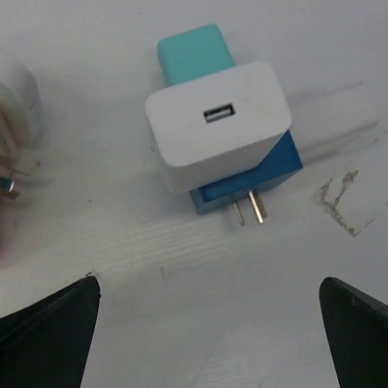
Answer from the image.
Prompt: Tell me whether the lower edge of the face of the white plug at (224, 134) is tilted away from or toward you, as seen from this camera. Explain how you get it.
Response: Normal (right, down, forward): x=0.07, y=-0.21, z=-0.98
Result: toward me

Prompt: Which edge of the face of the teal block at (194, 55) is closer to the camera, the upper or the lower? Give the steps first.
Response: Normal (right, down, forward): x=0.04, y=-0.24, z=-0.97
Result: the lower edge

